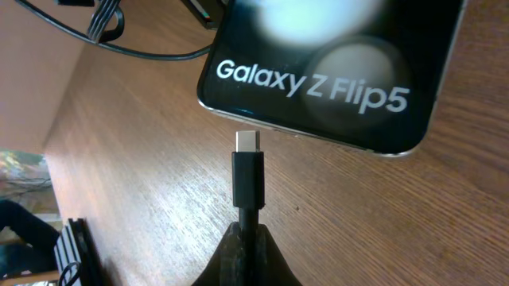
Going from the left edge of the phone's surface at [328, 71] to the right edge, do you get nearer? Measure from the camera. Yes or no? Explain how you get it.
Normal (right, down, forward): x=-0.37, y=-0.22, z=-0.90
Result: Yes

